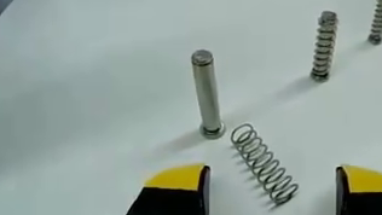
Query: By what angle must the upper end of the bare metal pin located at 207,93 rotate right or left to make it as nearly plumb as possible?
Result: turn it left by 2 deg
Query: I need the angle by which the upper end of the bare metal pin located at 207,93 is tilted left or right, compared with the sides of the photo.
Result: left by 7 deg
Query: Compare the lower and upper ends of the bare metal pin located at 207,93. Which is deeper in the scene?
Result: lower
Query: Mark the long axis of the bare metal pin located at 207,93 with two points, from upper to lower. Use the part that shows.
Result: 202,49 and 213,137
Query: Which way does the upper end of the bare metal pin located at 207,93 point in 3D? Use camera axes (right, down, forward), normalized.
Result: [-0.13, -0.72, -0.68]
